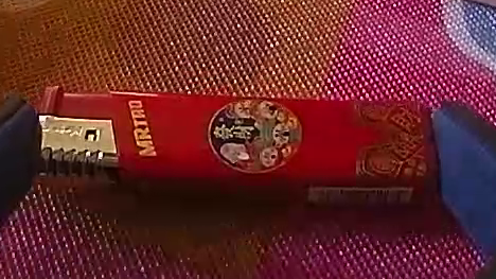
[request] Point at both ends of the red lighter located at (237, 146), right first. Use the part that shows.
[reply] (437, 161) and (37, 122)
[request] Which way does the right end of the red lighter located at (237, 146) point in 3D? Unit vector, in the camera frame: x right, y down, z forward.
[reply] [0.99, 0.10, -0.02]
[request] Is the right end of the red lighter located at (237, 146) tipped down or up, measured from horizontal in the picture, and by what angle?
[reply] 6 deg down
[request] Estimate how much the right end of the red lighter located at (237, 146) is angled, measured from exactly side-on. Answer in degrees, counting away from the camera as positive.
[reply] -2
